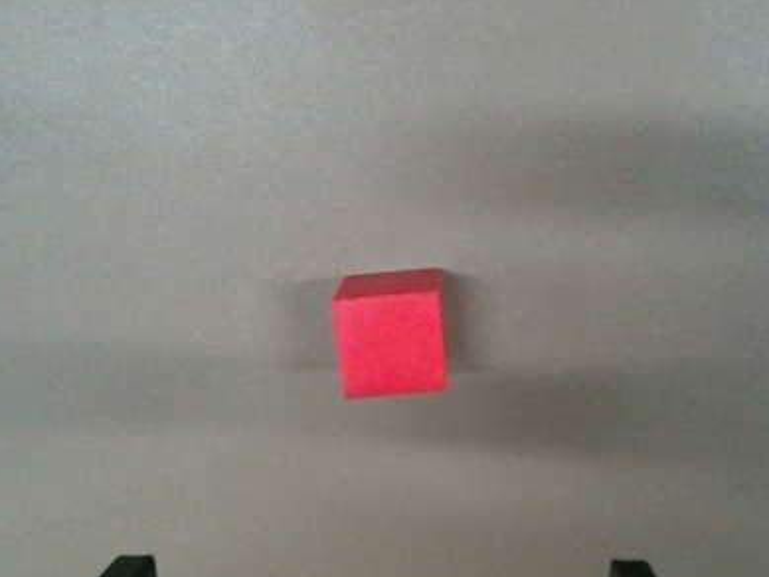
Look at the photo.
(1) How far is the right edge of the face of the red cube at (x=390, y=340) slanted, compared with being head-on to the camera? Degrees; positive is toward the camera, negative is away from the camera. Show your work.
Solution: Normal (right, down, forward): [-0.14, 0.23, -0.96]
Result: 8
